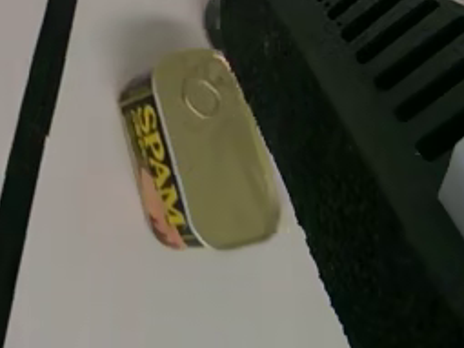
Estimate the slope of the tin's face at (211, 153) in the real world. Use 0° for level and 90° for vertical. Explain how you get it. Normal (right, down, forward): x=0.51, y=-0.17, z=-0.84
Up: x=0.53, y=-0.14, z=-0.83
Result: 2°
